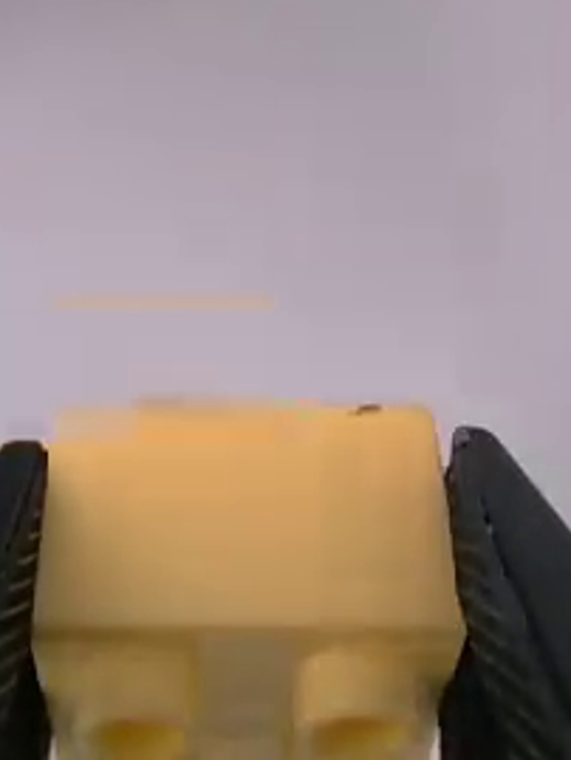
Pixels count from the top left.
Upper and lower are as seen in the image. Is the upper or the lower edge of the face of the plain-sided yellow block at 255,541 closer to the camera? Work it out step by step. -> Normal (right, down, forward): x=0.00, y=-0.50, z=-0.86
Result: lower
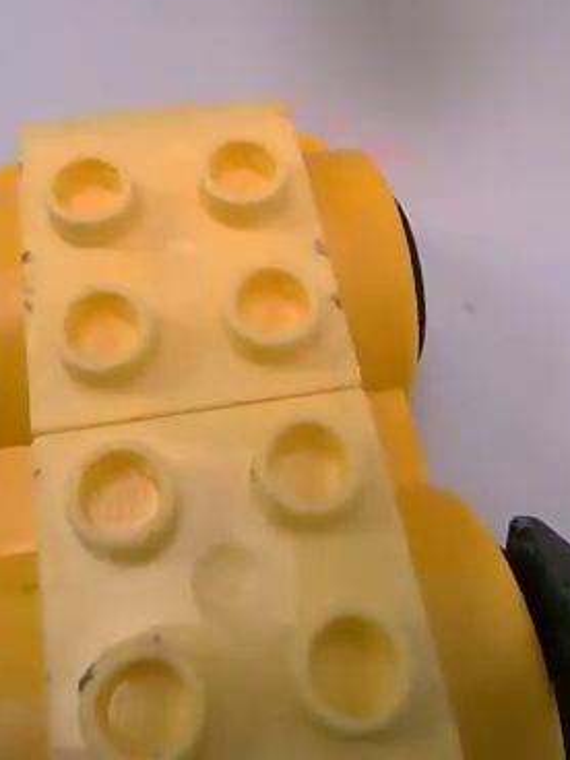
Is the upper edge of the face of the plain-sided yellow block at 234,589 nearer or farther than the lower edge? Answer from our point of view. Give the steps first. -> Normal (right, down, forward): x=0.09, y=-0.40, z=-0.91
Result: farther
